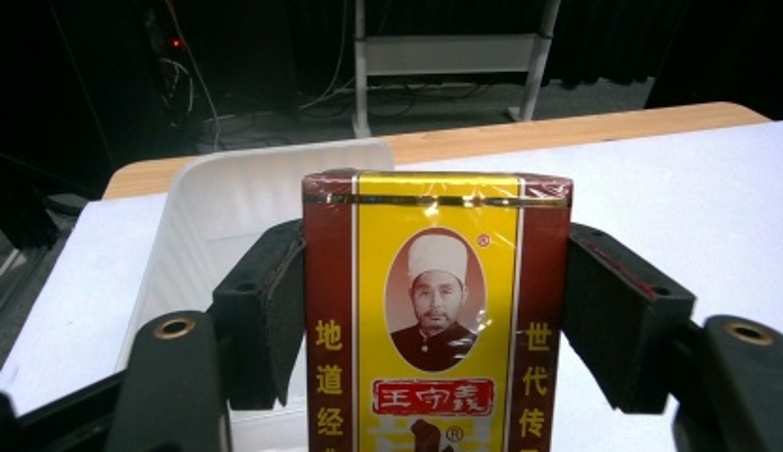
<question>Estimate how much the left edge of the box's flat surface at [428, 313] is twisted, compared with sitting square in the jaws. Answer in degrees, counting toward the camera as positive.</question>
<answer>-1</answer>
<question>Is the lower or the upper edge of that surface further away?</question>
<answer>the lower edge</answer>
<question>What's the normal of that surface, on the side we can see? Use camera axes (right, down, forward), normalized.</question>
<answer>(-0.01, 0.10, -1.00)</answer>
